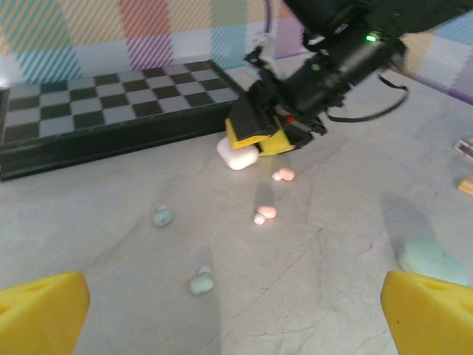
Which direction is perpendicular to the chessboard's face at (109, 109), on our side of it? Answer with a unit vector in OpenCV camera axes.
[0.06, -0.73, -0.68]
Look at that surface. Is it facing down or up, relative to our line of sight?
Up.
